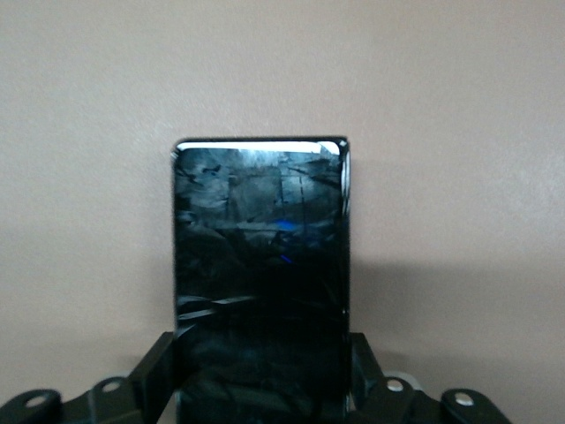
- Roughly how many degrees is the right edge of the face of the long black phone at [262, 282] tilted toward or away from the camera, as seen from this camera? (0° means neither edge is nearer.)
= Toward the camera by 8 degrees
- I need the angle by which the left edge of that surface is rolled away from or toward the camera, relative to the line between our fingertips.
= Away from the camera by 4 degrees
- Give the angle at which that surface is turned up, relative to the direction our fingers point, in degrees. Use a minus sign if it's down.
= 2
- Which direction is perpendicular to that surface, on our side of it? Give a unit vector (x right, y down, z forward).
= (-0.07, 0.05, -1.00)
